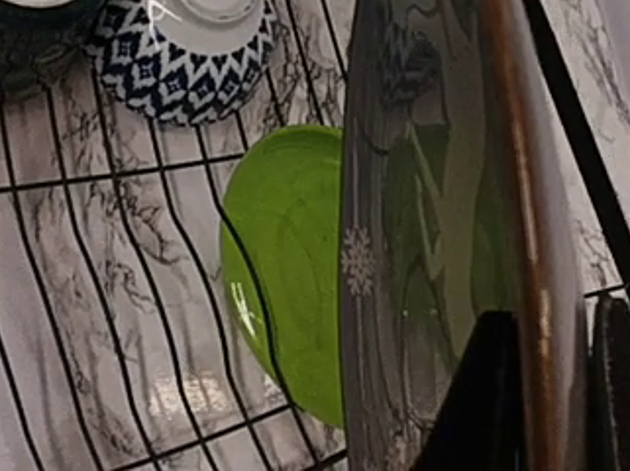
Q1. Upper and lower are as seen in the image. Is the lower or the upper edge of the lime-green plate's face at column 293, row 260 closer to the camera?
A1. The upper edge

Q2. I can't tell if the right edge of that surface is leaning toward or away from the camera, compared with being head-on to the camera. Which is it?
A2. Toward

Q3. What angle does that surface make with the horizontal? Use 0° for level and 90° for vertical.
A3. 74°

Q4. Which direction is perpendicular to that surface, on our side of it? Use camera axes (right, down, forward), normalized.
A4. [-0.62, 0.24, -0.75]

